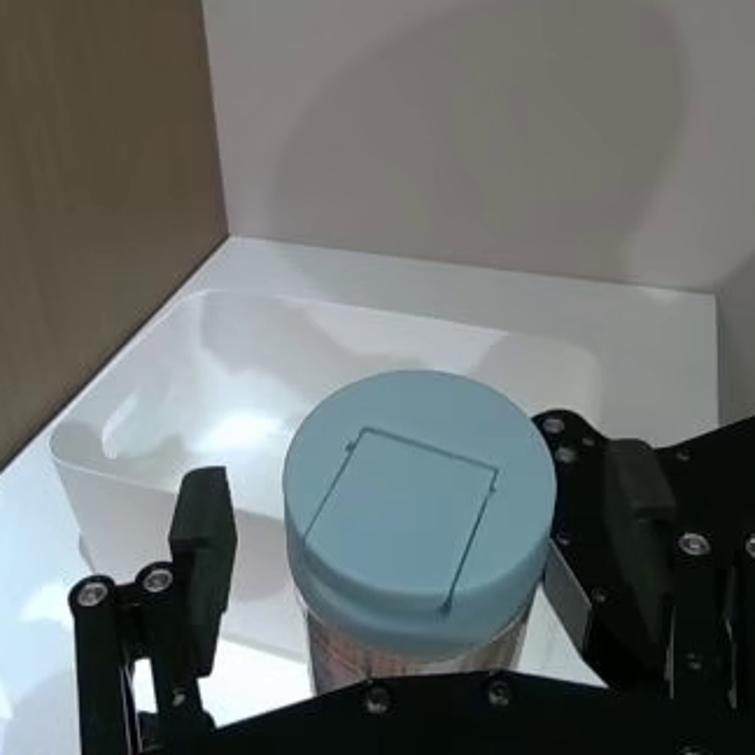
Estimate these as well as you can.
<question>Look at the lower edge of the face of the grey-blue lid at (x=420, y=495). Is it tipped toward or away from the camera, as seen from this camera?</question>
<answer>Toward the camera.</answer>
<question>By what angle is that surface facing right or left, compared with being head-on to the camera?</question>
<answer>0°.</answer>
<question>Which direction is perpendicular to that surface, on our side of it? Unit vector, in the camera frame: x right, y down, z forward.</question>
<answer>x=-0.03, y=-0.68, z=-0.73</answer>
